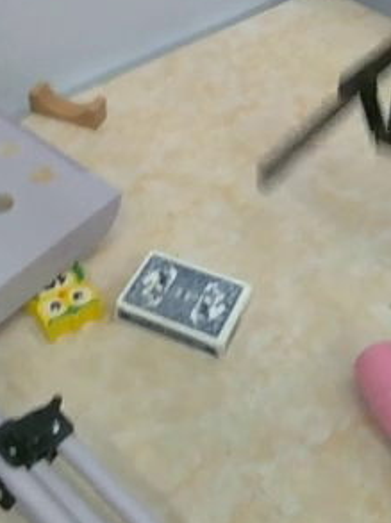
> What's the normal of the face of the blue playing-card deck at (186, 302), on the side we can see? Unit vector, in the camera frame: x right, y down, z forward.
x=0.03, y=-0.66, z=-0.75
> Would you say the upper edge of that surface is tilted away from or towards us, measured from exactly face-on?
Away from us.
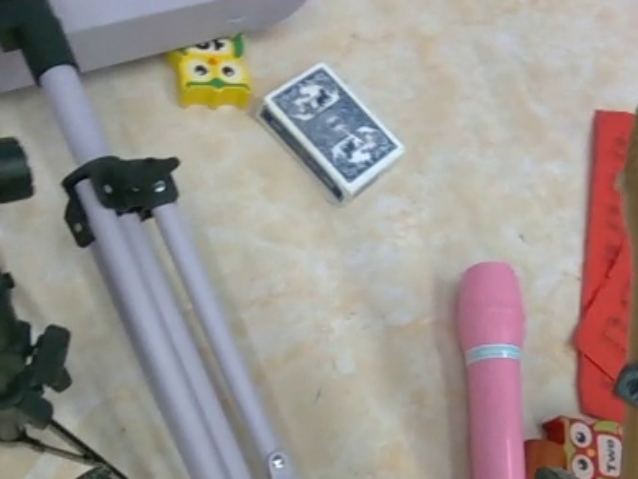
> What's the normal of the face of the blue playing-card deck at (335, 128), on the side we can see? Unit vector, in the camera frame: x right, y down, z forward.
x=0.32, y=-0.47, z=-0.82
